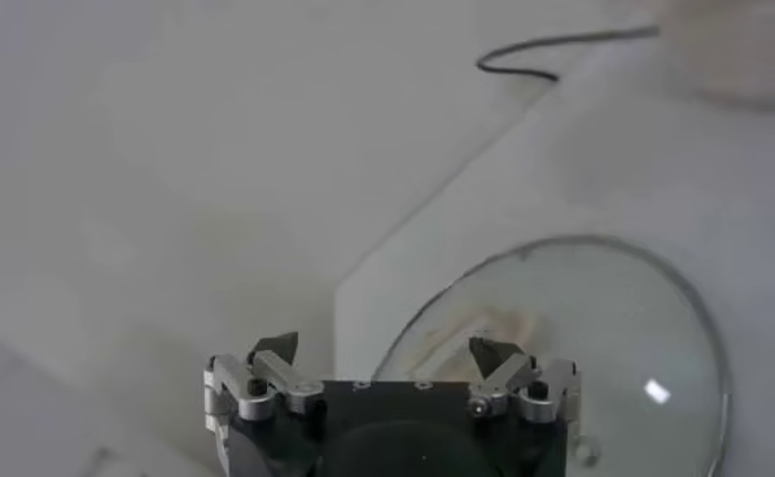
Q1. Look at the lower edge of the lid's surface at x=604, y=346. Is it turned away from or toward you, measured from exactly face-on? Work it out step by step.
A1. Normal (right, down, forward): x=-0.66, y=-0.65, z=-0.38
Result: toward

